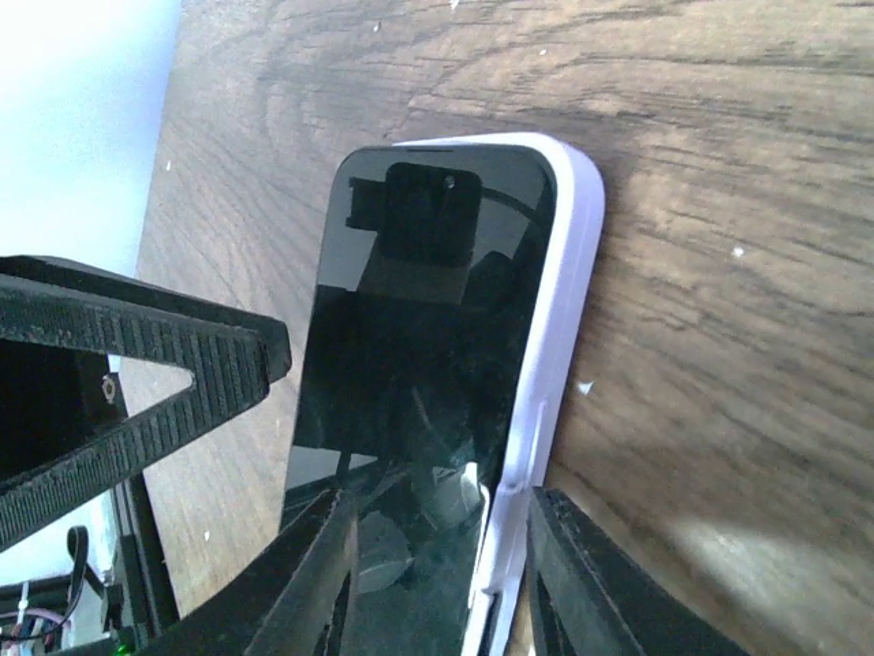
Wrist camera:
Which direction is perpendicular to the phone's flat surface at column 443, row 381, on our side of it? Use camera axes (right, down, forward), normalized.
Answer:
[-0.70, -0.04, -0.72]
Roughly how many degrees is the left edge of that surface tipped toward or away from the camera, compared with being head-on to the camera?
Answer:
44 deg away
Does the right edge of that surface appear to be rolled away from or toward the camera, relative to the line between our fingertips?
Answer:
Toward
